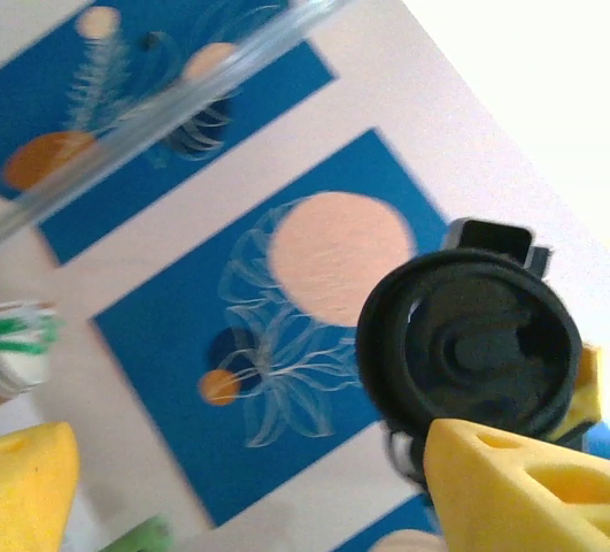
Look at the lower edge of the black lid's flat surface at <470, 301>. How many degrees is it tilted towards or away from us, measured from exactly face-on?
3° towards
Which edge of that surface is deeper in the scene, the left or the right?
Right
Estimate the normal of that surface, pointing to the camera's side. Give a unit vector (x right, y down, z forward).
[0.17, -0.09, -0.98]
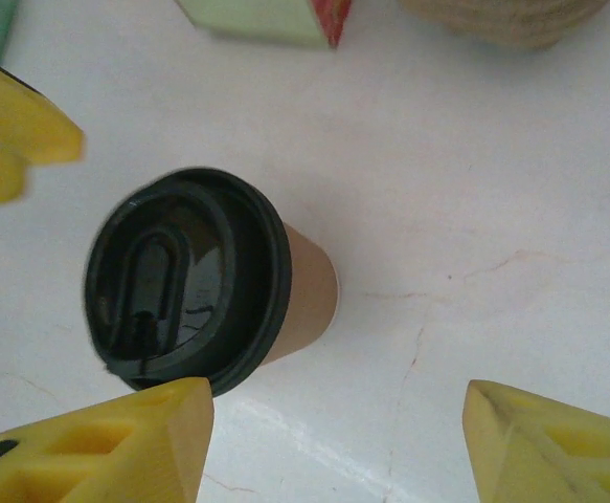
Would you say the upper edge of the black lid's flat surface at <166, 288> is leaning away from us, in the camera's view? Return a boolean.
True
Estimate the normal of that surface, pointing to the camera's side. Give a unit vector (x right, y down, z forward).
[-0.33, -0.23, -0.92]
